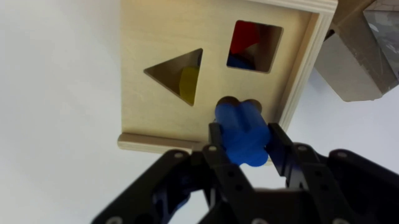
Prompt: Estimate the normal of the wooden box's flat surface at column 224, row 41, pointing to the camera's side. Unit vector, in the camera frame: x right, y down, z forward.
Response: x=0.04, y=0.48, z=-0.88

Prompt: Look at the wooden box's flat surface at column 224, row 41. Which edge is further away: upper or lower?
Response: Lower

